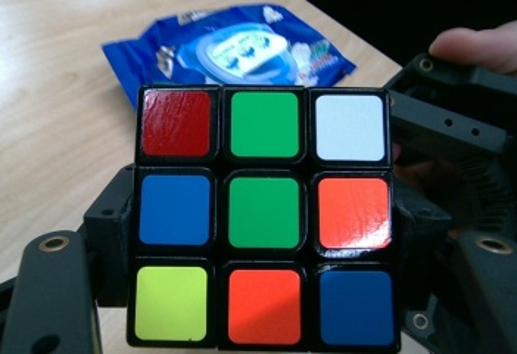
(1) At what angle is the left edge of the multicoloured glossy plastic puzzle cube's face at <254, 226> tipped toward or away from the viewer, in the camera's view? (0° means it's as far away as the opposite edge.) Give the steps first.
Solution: Normal (right, down, forward): [0.05, -0.11, -0.99]
Result: 2° toward
